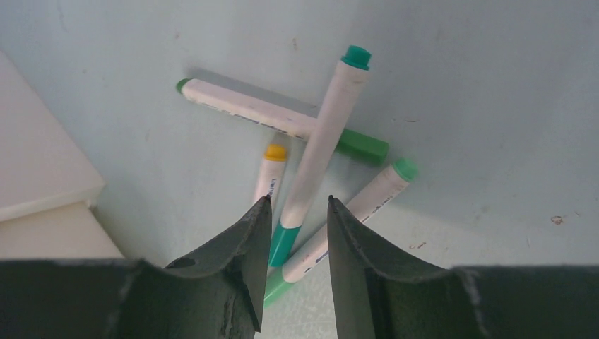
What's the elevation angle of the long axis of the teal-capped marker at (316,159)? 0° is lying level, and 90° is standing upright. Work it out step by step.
Ends: upper (362,48); lower (272,266)
Axis, lower to upper (right, down, forward): x=0.33, y=-0.83, z=-0.45
Up: x=-0.36, y=0.17, z=-0.92
Result: 9 degrees
